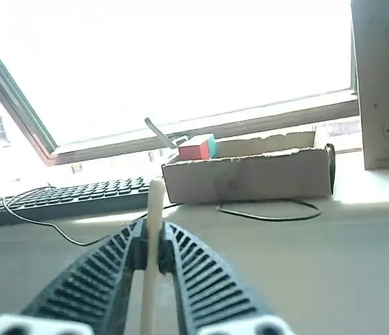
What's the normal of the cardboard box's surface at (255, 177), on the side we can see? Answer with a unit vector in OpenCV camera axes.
x=-0.28, y=0.43, z=-0.86
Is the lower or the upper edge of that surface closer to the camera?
upper
